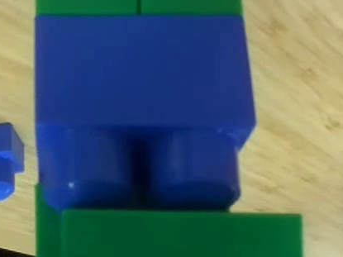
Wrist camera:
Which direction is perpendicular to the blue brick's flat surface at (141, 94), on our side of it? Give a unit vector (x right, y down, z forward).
(0.08, -0.42, -0.90)

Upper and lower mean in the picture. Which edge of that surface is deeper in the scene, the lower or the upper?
the upper edge

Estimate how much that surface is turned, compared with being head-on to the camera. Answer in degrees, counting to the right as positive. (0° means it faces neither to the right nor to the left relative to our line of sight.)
2

